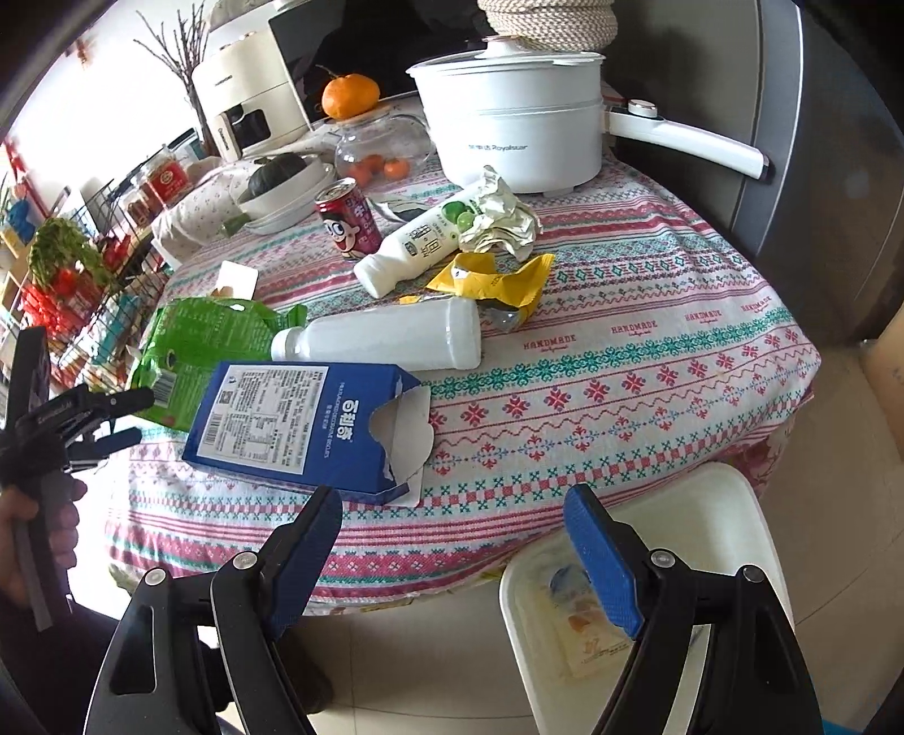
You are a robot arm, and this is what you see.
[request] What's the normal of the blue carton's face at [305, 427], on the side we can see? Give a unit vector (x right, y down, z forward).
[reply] x=0.00, y=-0.53, z=-0.85
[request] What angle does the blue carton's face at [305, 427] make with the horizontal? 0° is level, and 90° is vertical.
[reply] 12 degrees
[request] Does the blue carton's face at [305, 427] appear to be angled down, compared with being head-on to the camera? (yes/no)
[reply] No
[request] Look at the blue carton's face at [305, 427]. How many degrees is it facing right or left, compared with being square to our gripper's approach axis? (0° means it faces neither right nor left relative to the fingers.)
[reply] 0 degrees
